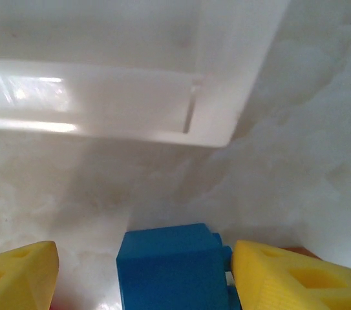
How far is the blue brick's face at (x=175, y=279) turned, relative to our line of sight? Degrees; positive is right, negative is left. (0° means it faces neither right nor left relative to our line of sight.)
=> 6
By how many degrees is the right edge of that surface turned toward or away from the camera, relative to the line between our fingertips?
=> toward by 1°
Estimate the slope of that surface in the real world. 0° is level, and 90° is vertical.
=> 10°
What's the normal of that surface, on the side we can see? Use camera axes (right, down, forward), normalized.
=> x=0.11, y=-0.14, z=-0.98
